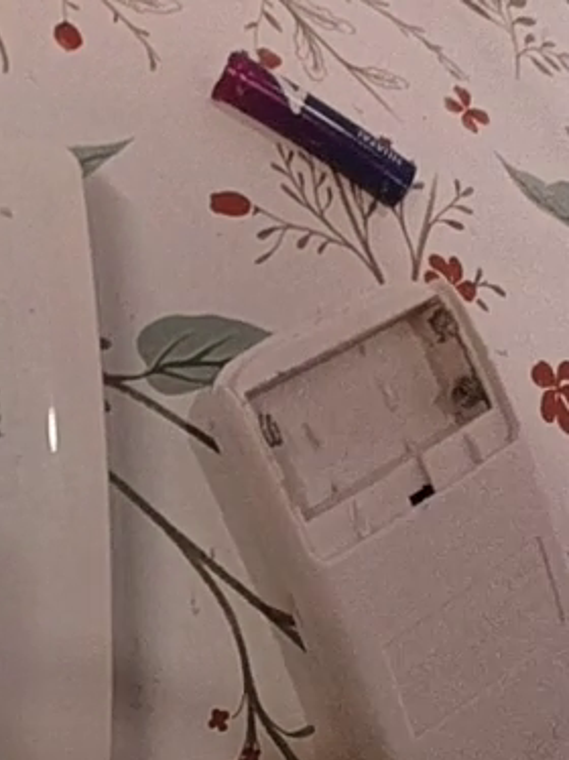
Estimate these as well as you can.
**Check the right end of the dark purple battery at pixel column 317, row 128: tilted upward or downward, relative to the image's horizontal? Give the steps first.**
Ends: right column 408, row 192; left column 222, row 71
Result: down

